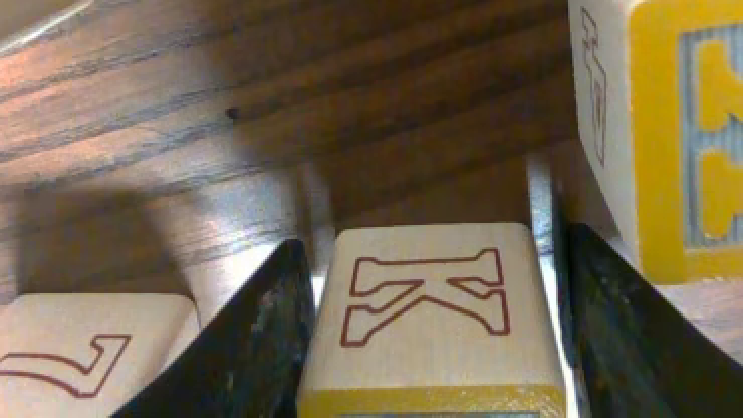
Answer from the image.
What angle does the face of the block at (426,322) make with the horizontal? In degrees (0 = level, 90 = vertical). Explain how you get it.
Normal (right, down, forward): [-0.12, -0.83, -0.55]
Up: [-0.10, 0.53, -0.84]
Result: 88°.
